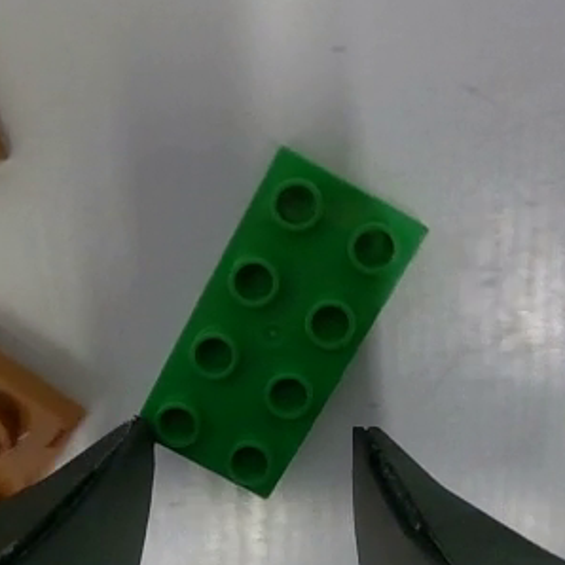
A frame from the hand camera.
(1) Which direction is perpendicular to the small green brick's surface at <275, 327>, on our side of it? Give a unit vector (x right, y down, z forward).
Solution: (-0.05, 0.10, -0.99)
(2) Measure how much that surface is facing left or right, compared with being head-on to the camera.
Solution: 3° left
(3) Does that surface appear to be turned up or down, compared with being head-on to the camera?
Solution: down
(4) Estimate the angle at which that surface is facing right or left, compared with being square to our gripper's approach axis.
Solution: 3° left
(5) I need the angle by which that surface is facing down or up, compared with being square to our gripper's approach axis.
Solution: 39° up
